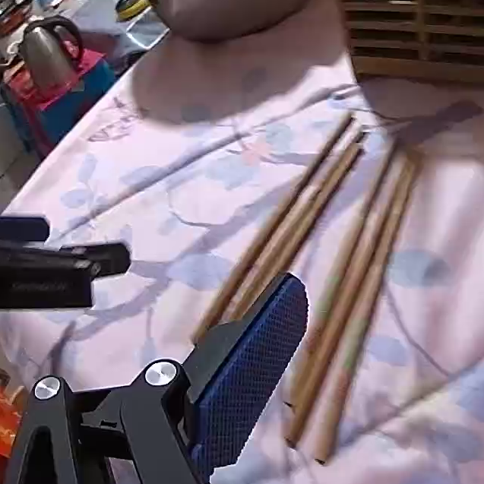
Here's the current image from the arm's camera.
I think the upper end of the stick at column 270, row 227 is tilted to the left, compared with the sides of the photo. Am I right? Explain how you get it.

Ends: upper column 353, row 114; lower column 195, row 343
Result: no

